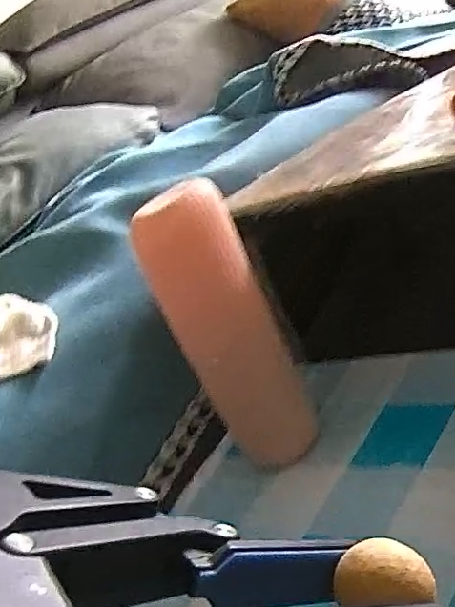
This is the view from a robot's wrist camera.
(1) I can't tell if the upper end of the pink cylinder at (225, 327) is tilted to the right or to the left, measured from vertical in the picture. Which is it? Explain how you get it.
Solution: Ends: upper (165, 191); lower (294, 461)
Result: to the left
